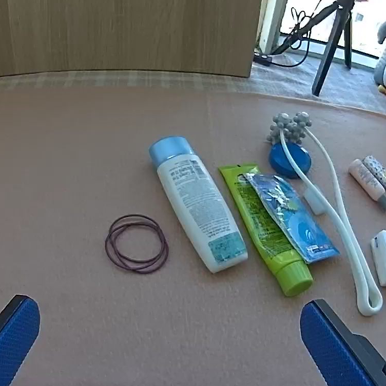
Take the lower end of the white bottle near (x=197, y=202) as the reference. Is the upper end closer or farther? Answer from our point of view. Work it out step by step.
Ends: upper (x=164, y=137); lower (x=230, y=268)
Axis, lower to upper (right, down, forward): (-0.40, -0.78, 0.48)
Result: Farther.
